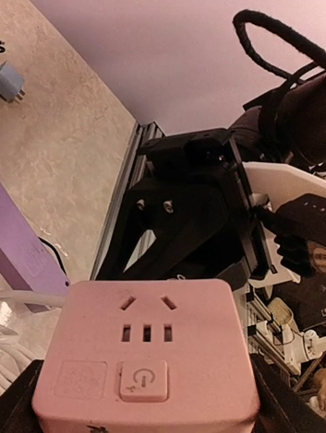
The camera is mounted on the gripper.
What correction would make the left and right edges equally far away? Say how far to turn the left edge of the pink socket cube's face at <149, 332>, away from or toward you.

0 degrees

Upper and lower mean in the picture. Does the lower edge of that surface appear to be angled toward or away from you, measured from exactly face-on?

toward me

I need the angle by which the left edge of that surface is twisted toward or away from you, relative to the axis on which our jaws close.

0 degrees

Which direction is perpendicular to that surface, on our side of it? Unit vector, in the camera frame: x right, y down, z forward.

x=0.01, y=-0.88, z=-0.47

